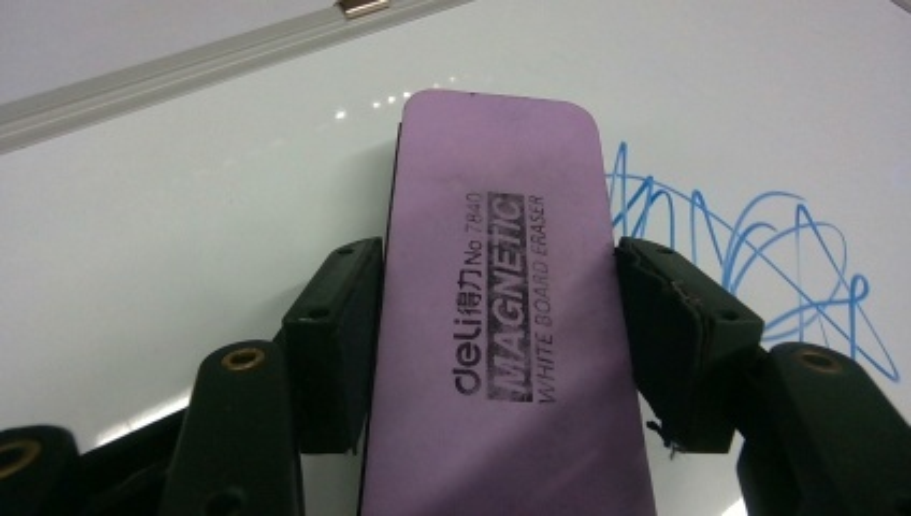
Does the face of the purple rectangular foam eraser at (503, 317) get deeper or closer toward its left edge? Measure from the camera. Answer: closer
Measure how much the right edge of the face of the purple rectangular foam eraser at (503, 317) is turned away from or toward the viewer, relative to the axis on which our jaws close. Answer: away by 5 degrees
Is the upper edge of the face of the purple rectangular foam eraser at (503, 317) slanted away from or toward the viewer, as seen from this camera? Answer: away
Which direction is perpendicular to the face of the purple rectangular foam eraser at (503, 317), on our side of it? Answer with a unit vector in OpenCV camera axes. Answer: x=0.09, y=-0.44, z=-0.89
